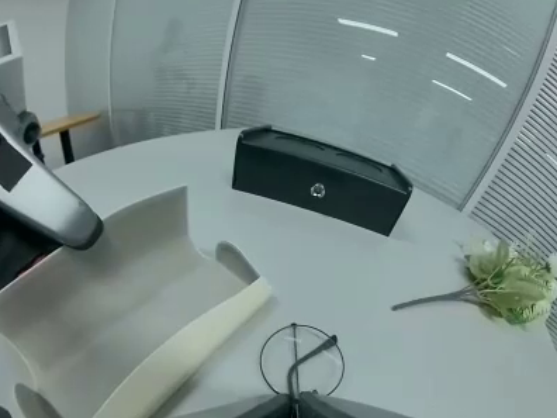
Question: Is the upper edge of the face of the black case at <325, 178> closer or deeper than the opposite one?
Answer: closer

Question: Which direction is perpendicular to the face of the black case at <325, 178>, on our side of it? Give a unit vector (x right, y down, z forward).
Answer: x=-0.24, y=0.35, z=-0.91

